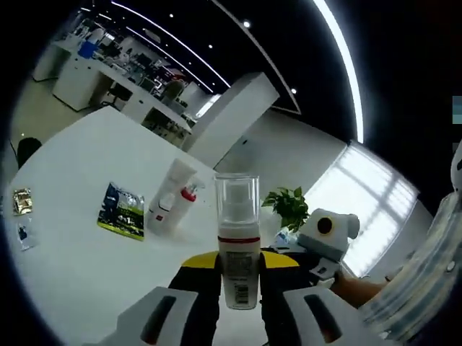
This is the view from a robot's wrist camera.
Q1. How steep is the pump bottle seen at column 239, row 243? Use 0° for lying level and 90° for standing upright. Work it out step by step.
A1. Ends: lower column 242, row 309; upper column 235, row 174
Axis, upper to lower (right, down, forward): [0.05, 1.00, -0.02]
Up: [0.65, -0.74, -0.16]
Result: 45°

